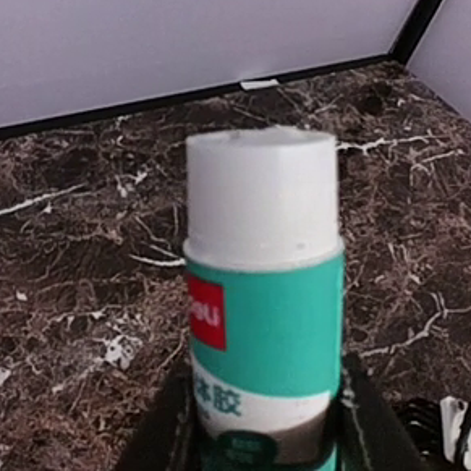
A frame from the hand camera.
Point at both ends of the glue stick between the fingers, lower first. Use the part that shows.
(267, 470) and (263, 128)

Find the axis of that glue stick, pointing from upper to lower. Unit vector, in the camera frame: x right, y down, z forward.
(0.02, 0.96, 0.27)

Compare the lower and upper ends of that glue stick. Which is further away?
Lower

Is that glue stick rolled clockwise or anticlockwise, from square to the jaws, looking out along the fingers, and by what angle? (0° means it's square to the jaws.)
0°

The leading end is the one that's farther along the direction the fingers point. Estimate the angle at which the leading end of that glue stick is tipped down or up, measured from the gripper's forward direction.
66° up

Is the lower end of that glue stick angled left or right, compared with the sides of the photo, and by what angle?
1° right

